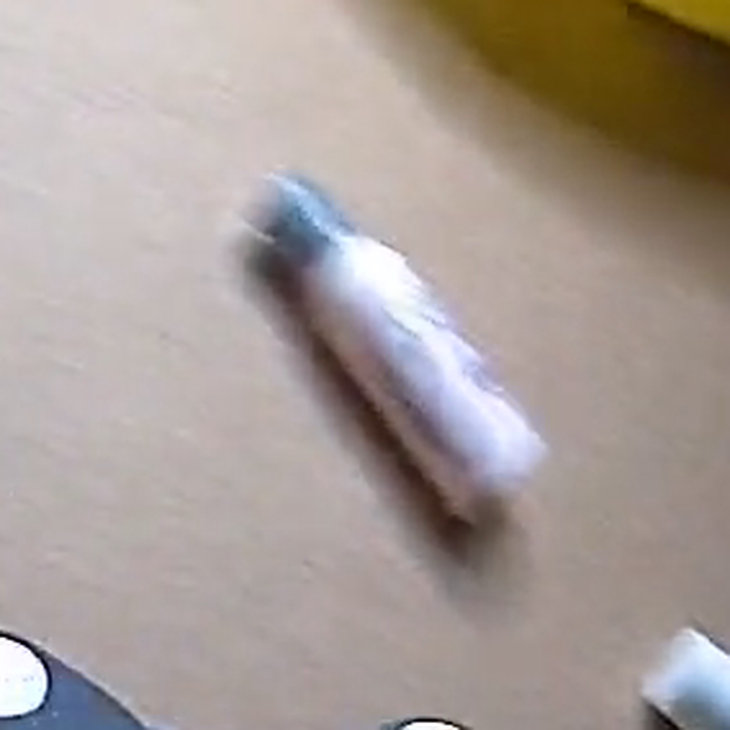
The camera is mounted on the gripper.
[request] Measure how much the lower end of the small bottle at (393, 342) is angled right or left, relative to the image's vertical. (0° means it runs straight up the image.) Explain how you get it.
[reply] Ends: lower (513, 497); upper (266, 190)
Result: right by 39°
